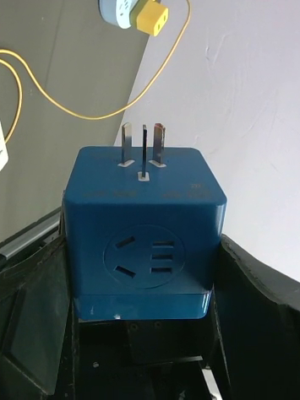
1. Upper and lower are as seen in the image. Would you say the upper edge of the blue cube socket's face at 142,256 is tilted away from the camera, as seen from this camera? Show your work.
Normal (right, down, forward): x=0.06, y=0.47, z=-0.88
Result: no
